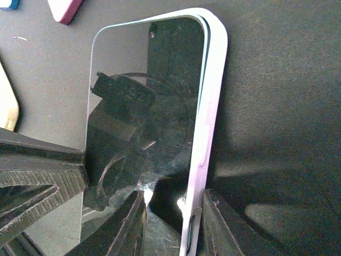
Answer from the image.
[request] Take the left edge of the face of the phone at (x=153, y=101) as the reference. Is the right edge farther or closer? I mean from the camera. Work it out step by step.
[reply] Normal (right, down, forward): (-0.57, 0.02, -0.82)
Result: closer
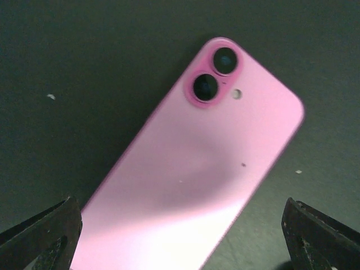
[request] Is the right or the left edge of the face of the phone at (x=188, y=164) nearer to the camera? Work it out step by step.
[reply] Normal (right, down, forward): (0.16, 0.05, -0.99)
Result: left
